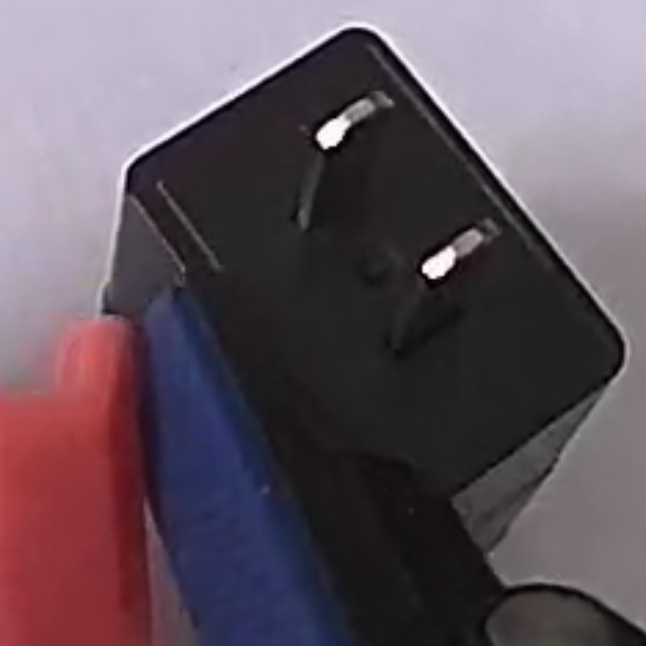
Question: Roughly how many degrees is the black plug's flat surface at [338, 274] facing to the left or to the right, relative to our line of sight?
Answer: to the right by 7°

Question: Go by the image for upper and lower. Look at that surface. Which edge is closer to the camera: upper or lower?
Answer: the lower edge

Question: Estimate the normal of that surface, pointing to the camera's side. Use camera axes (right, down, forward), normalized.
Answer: x=0.12, y=-0.29, z=-0.95

